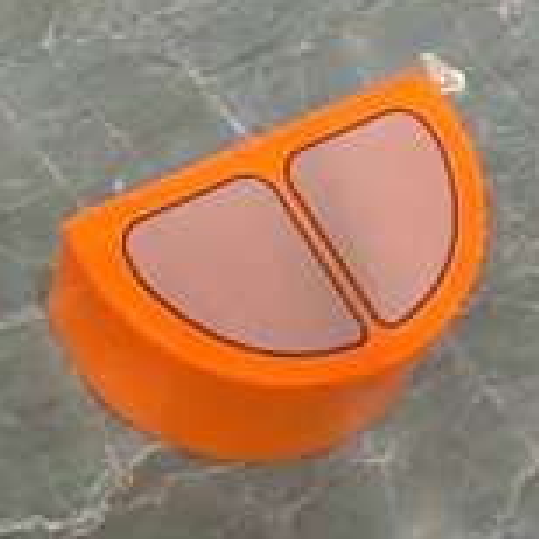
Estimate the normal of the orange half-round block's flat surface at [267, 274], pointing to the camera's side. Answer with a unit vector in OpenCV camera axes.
x=0.20, y=-0.43, z=-0.88
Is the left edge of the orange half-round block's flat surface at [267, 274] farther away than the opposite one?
no
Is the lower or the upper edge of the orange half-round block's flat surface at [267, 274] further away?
upper
